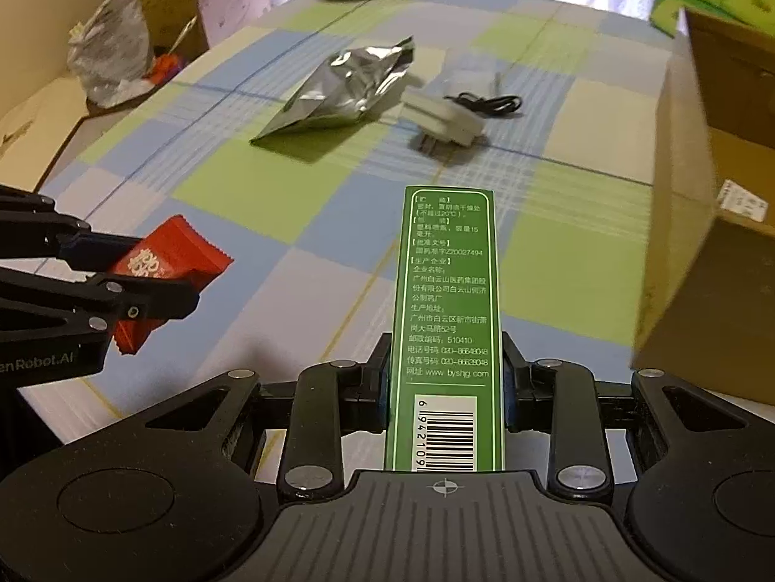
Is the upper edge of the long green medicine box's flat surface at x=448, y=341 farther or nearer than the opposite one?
farther
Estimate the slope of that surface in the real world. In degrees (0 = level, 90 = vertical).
8°
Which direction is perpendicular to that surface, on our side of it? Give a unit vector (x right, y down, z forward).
(-0.08, -0.47, -0.88)
